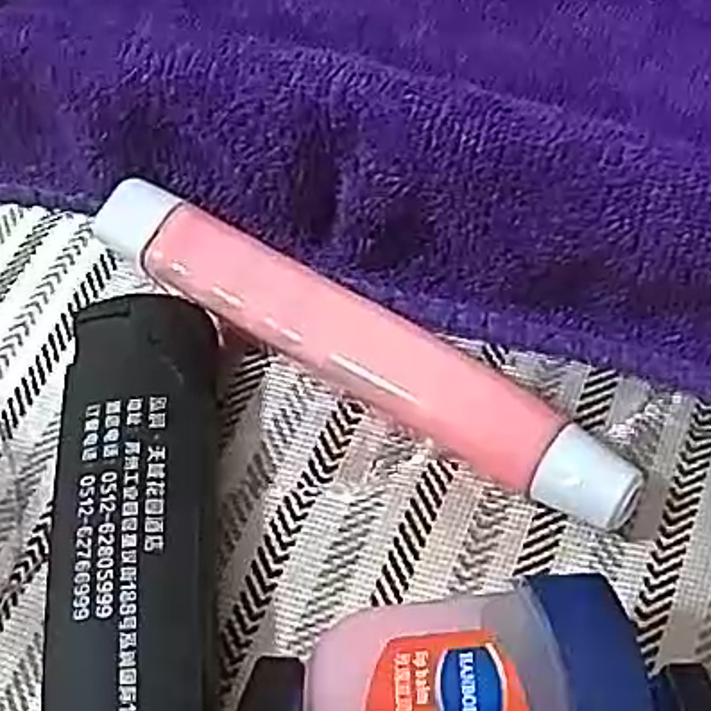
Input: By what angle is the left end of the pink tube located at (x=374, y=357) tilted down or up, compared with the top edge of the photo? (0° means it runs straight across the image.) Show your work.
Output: Ends: left (x=107, y=198); right (x=643, y=517)
Result: 31 degrees up
